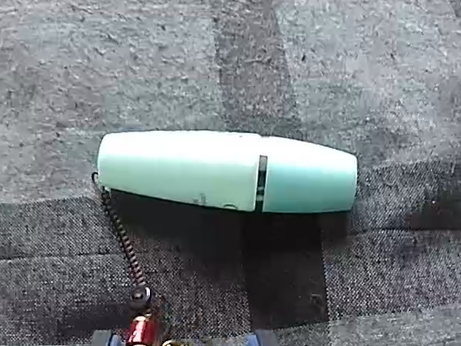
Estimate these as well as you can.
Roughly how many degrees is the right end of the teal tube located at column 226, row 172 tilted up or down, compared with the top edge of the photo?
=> down by 5 degrees
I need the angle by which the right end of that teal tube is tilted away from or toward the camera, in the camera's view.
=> toward by 6 degrees
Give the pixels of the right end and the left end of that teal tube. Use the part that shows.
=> column 357, row 185 and column 95, row 161
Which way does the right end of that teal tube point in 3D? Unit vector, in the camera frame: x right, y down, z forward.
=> x=0.99, y=0.09, z=-0.09
